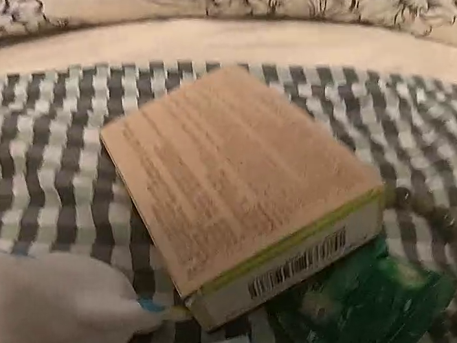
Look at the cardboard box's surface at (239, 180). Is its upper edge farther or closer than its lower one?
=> Farther
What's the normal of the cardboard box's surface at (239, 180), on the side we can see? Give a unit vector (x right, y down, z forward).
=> x=-0.23, y=-0.68, z=-0.70
